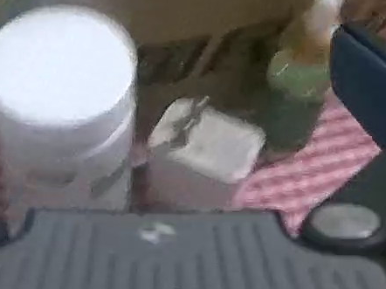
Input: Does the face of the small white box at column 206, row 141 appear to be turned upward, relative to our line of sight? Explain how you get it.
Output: Normal (right, down, forward): [0.15, -0.51, -0.85]
Result: yes
